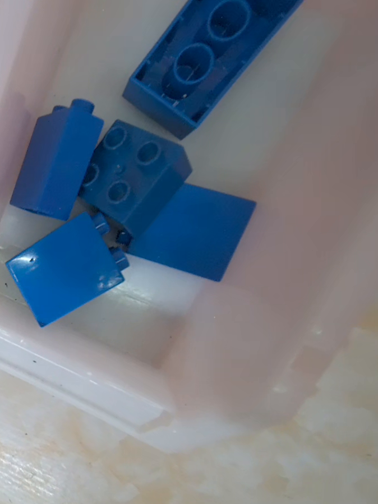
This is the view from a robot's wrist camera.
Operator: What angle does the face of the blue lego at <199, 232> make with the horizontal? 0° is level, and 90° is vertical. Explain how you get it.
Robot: Normal (right, down, forward): x=0.29, y=0.04, z=-0.96
Up: x=0.25, y=0.02, z=-0.97
Result: 2°
